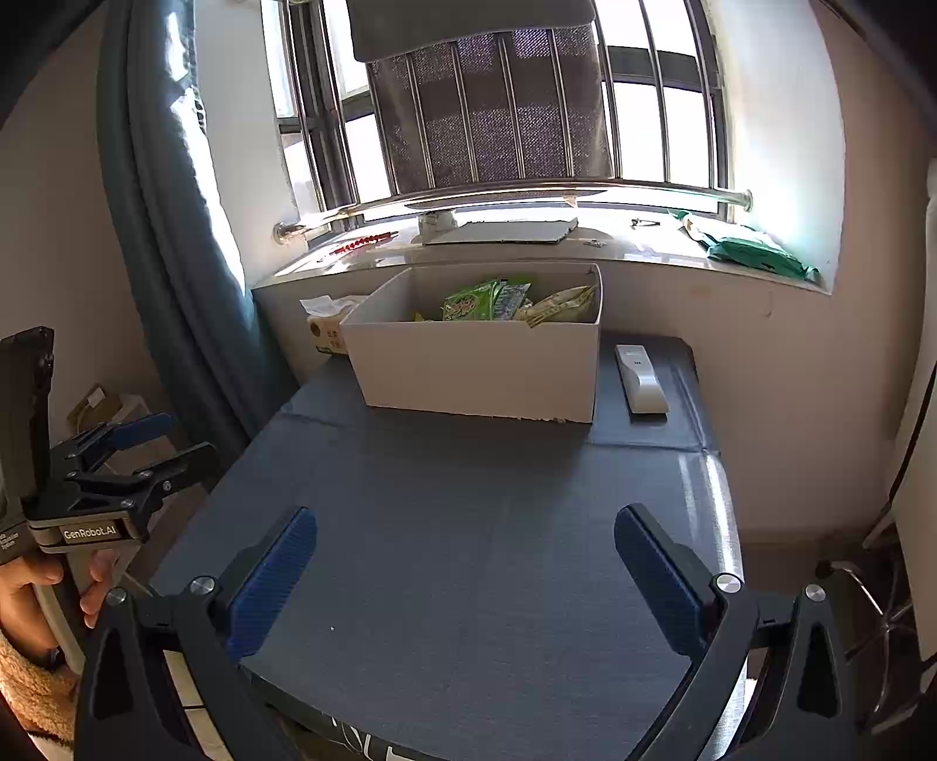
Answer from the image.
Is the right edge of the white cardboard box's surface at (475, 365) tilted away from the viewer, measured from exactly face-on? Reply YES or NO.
NO
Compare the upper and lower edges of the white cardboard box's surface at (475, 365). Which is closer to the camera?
Upper
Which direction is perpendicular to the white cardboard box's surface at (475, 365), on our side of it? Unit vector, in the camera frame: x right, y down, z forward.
[-0.27, 0.57, -0.78]
